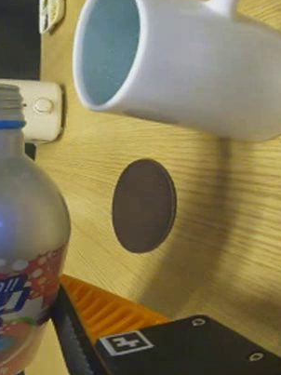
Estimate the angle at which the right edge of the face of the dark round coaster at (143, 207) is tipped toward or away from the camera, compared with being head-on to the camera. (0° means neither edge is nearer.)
56° toward the camera
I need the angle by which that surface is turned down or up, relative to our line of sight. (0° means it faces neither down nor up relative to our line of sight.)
0°
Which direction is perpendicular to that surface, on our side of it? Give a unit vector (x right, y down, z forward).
[-0.83, -0.03, -0.55]
